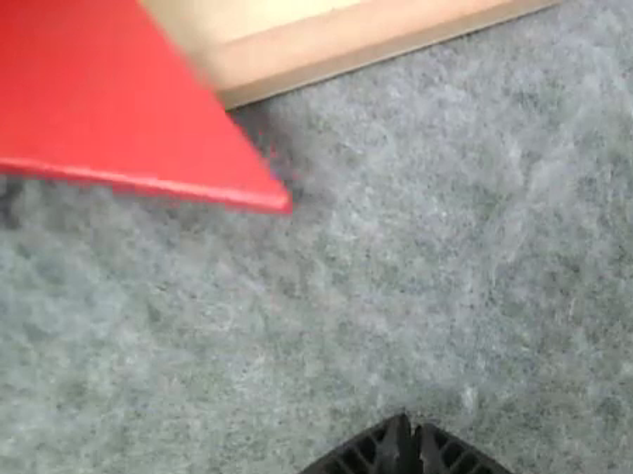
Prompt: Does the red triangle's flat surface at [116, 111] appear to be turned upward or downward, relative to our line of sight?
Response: Up.

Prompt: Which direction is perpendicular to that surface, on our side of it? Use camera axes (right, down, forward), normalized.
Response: (0.02, -0.41, -0.91)

